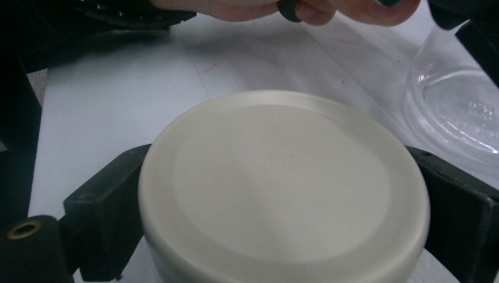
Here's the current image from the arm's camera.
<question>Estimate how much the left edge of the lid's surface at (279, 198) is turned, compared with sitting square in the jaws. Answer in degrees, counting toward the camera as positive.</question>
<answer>1</answer>
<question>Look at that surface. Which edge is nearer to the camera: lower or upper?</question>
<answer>the lower edge</answer>
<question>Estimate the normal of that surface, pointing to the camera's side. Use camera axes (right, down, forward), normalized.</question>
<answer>(0.02, -0.71, -0.71)</answer>
